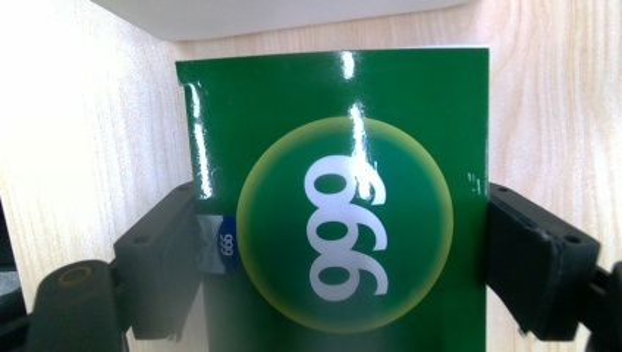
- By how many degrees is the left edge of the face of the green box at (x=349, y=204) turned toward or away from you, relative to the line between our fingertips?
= Away by 1 degree
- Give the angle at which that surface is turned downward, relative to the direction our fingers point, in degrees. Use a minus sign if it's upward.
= -12
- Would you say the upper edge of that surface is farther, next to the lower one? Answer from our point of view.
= No
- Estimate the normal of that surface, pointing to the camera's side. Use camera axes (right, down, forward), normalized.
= [-0.02, 0.10, -0.99]
